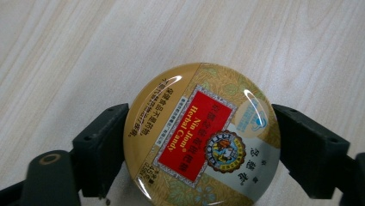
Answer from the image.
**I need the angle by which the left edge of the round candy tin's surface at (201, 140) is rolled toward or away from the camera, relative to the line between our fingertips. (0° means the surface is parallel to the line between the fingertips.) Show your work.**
Normal (right, down, forward): [0.02, -0.14, -0.99]
Line between the fingertips: [1.00, 0.00, 0.00]
Result: toward by 1°

